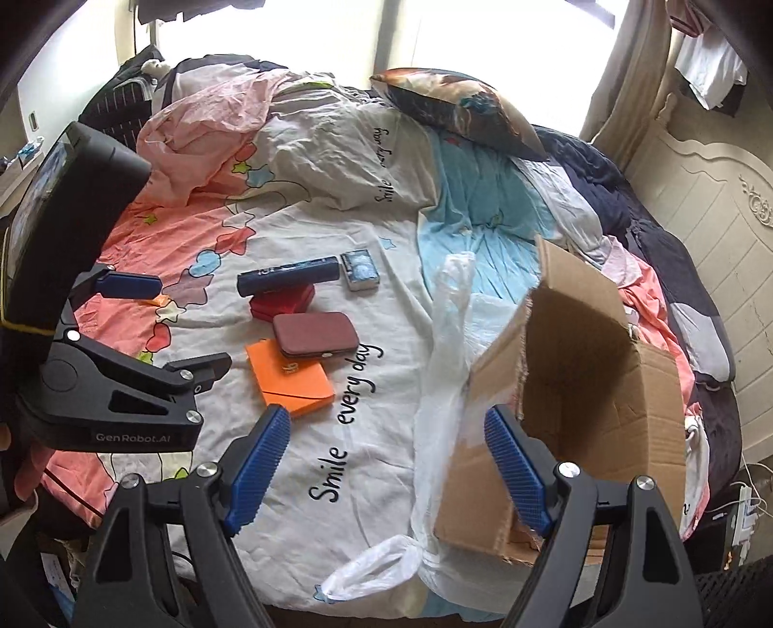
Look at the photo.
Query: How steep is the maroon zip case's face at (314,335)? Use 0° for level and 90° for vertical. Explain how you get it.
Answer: Normal (right, down, forward): x=0.46, y=-0.67, z=-0.58
Up: x=0.14, y=-0.56, z=-0.82
Result: 24 deg
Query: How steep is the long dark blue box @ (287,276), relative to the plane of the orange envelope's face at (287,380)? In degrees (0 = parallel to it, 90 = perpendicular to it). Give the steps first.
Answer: Ends: right (339,267); left (236,286)
Axis, left to right (right, down, forward): x=0.95, y=-0.17, z=0.28
Other normal: x=0.19, y=-0.62, z=-0.77
Result: 4 deg
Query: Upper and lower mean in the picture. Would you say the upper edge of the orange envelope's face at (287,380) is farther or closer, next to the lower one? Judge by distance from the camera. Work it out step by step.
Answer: Normal (right, down, forward): x=0.19, y=-0.62, z=-0.77
Result: Farther
